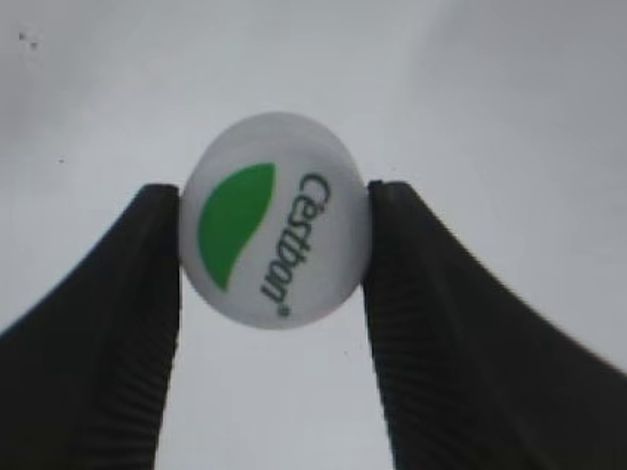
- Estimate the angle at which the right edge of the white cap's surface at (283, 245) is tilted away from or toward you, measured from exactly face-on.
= Away by 4°
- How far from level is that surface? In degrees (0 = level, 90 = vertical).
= 9°
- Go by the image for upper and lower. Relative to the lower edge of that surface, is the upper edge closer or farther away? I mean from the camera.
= Closer
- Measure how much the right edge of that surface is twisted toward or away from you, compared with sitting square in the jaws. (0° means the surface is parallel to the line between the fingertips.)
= Away by 2°
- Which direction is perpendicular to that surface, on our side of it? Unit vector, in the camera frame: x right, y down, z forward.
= [0.10, 0.34, -0.93]
